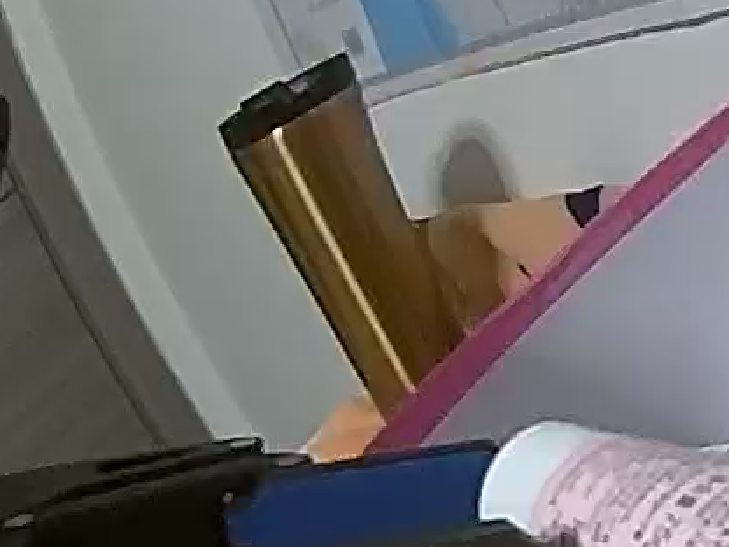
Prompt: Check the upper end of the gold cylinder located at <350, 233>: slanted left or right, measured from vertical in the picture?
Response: left

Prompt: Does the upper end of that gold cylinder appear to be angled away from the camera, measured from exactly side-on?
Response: no

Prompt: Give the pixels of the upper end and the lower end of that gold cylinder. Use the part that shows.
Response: <280, 80> and <429, 383>

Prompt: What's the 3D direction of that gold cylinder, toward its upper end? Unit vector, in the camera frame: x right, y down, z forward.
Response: x=-0.47, y=-0.82, z=-0.32

